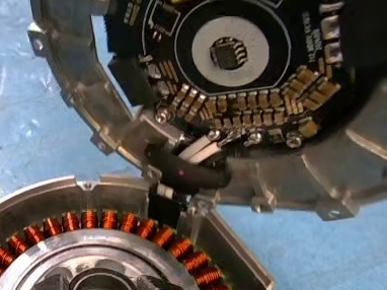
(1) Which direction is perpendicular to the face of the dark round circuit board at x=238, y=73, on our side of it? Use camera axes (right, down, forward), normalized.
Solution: [-0.34, 0.62, -0.71]
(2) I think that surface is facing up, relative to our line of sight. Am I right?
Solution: no
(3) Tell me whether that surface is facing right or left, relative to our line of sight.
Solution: left
